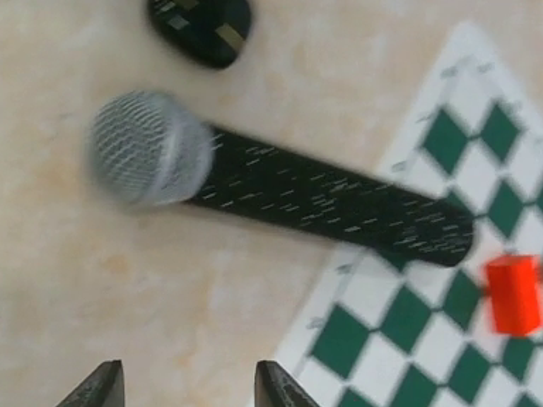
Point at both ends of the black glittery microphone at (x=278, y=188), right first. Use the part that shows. (x=471, y=244) and (x=91, y=134)
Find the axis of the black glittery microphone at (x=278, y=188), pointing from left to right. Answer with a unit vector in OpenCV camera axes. (0.77, 0.21, 0.60)
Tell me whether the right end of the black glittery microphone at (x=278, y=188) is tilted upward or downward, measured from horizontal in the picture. down
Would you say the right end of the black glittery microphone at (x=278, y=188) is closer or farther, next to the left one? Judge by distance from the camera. farther
